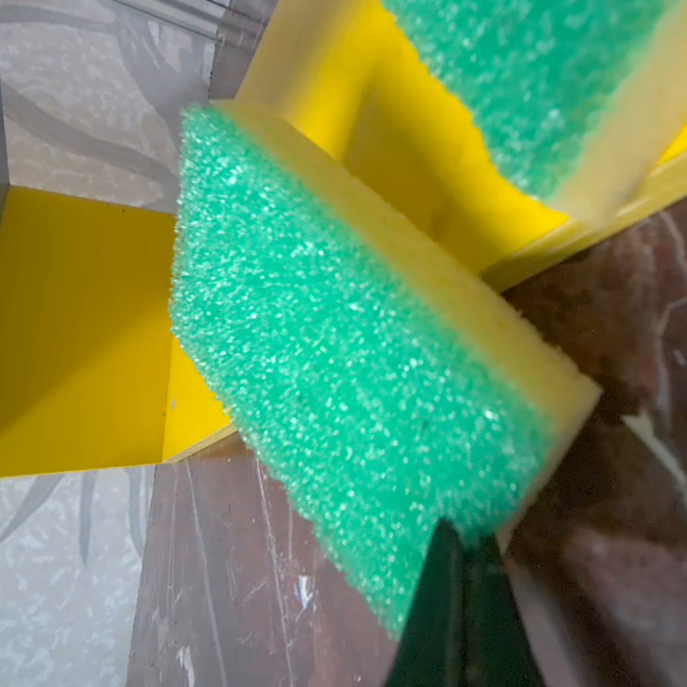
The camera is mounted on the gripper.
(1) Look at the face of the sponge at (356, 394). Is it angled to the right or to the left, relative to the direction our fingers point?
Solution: left
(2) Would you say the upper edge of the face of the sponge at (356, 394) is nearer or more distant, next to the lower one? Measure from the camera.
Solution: nearer
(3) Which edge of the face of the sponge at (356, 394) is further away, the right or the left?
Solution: left
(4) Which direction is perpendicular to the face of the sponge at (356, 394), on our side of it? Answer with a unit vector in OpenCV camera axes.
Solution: [-0.81, 0.21, -0.55]
